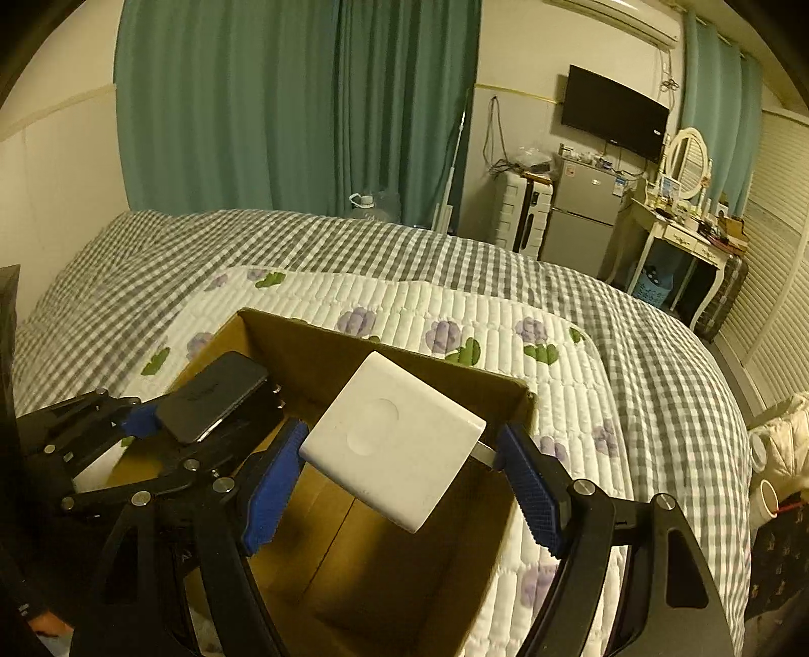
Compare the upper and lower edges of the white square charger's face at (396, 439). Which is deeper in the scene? upper
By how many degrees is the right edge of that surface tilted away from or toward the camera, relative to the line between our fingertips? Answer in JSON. {"direction": "away", "degrees": 3}
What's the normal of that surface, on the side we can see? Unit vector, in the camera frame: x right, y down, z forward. x=0.05, y=-0.48, z=-0.88
